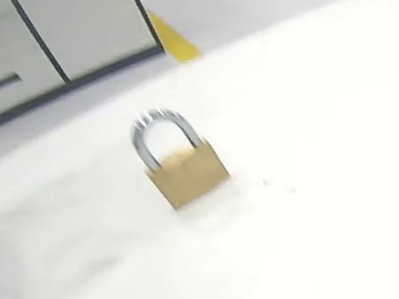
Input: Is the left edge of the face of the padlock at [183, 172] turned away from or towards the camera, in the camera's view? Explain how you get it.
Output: Normal (right, down, forward): (0.31, 0.26, -0.91)
Result: towards
